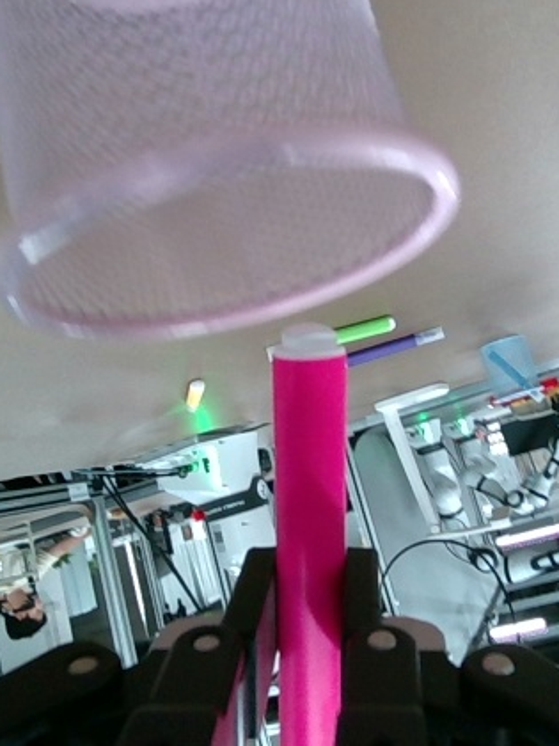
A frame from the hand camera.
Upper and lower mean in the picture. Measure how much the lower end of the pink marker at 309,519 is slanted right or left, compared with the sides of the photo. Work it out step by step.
Ends: lower 309,745; upper 309,324
Result: 0°

